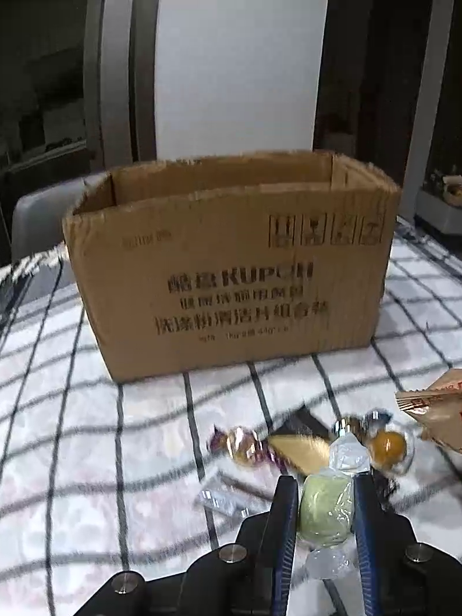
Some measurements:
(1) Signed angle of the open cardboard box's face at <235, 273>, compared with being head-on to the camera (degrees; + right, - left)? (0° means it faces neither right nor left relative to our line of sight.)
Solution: 6
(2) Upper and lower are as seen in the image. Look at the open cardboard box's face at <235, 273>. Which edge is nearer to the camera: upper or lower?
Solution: upper
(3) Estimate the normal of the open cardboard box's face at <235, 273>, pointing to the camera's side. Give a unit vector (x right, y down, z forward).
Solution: x=0.09, y=0.57, z=-0.82
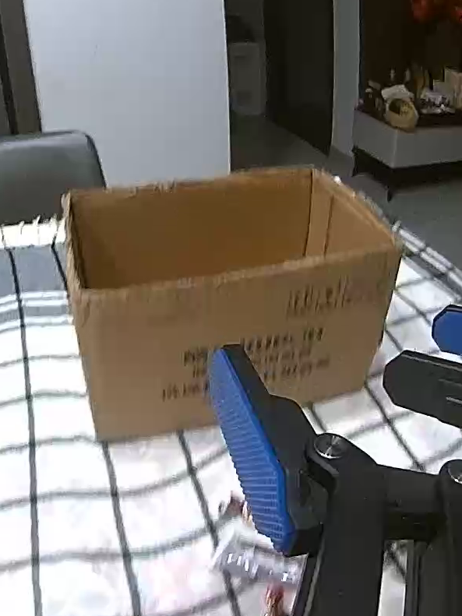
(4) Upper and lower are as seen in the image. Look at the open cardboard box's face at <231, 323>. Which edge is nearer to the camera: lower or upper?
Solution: upper
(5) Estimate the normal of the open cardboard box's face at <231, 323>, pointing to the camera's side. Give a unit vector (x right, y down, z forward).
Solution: x=0.29, y=0.62, z=-0.73
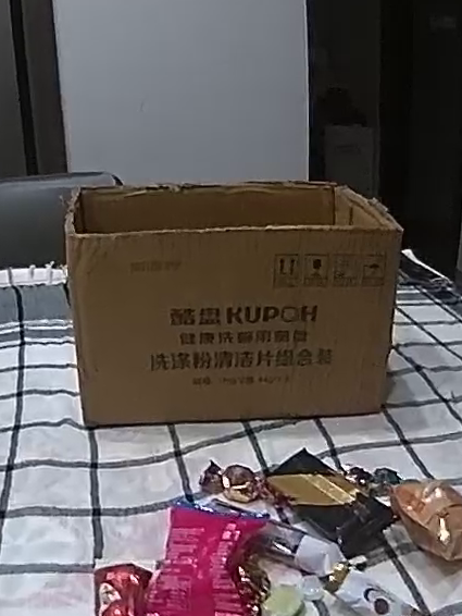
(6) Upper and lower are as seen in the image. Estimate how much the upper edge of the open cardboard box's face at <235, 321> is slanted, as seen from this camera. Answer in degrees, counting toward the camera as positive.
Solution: 25
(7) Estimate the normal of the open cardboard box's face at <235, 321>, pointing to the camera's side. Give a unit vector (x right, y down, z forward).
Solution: x=0.14, y=0.40, z=-0.91
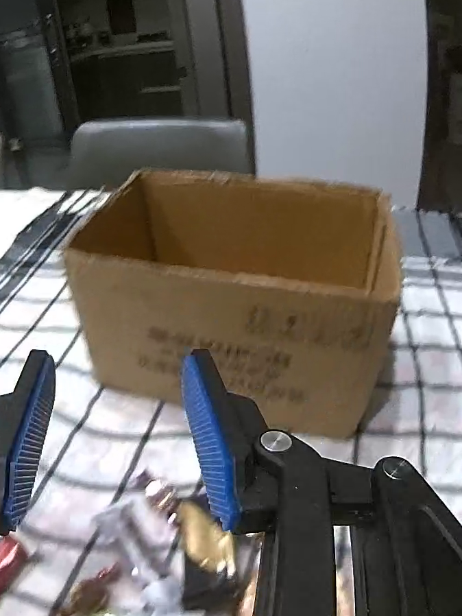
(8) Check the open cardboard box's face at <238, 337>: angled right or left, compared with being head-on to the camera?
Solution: left
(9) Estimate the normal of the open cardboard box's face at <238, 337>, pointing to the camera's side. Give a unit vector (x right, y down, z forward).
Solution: x=-0.27, y=0.64, z=-0.72
